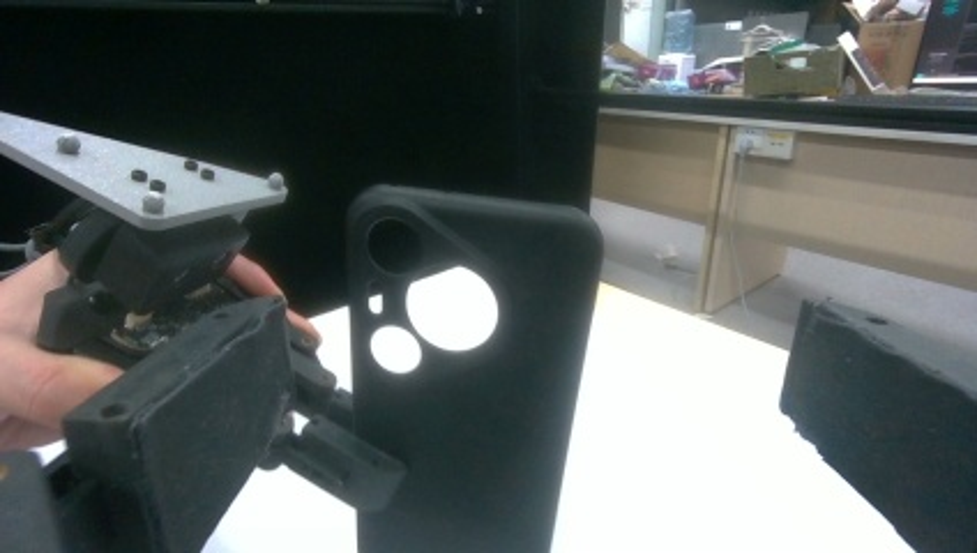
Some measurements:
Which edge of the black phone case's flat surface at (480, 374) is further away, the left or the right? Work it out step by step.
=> Normal (right, down, forward): x=-0.19, y=0.35, z=-0.92
Result: the left edge
